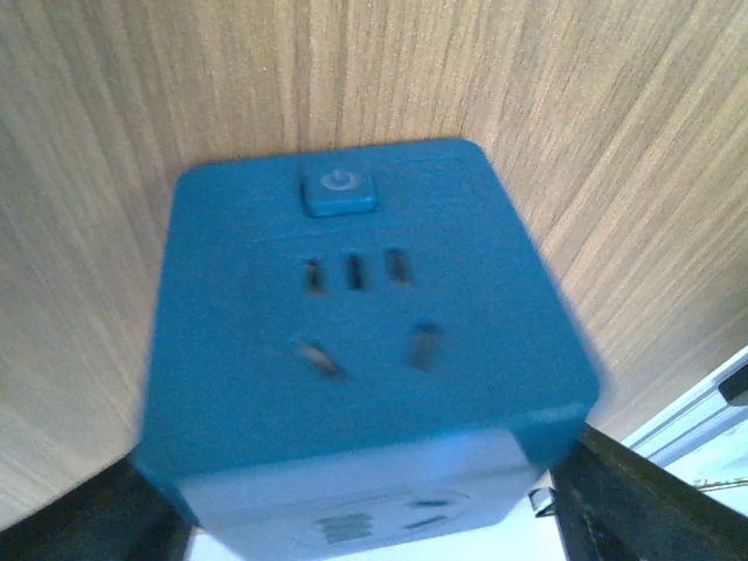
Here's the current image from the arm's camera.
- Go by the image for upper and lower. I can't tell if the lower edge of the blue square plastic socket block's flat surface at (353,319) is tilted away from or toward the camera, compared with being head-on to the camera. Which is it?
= Toward.
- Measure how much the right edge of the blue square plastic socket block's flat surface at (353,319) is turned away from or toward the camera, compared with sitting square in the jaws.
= 2° away.
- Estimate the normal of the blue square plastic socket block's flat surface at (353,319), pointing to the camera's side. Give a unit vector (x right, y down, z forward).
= (0.02, -0.55, -0.83)
